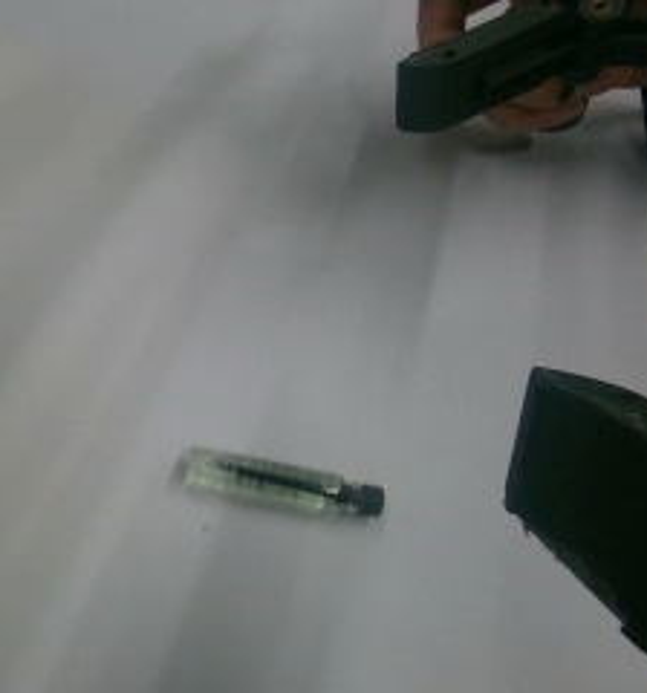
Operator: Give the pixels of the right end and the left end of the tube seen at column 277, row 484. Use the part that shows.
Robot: column 383, row 506 and column 179, row 463
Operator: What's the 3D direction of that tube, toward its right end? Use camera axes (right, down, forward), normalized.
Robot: [0.97, 0.19, 0.16]
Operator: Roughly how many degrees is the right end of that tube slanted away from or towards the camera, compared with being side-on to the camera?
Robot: 8 degrees away.
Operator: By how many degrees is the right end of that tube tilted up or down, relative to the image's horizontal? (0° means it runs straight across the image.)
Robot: 12 degrees down.
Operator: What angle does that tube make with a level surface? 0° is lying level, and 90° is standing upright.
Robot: 2 degrees.
